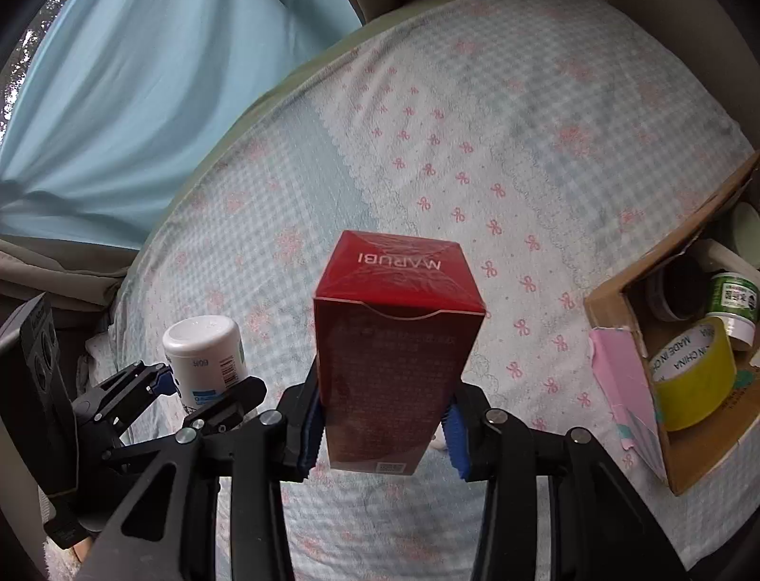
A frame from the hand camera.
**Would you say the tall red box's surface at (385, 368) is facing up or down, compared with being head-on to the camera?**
Down.

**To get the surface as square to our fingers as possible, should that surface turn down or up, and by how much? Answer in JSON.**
{"turn": "up", "degrees": 14}

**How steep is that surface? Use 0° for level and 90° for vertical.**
40°.

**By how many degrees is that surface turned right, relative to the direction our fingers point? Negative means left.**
-5

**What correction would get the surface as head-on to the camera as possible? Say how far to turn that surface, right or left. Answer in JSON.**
{"turn": "right", "degrees": 5}

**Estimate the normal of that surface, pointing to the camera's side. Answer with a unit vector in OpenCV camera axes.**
[-0.08, 0.49, -0.87]

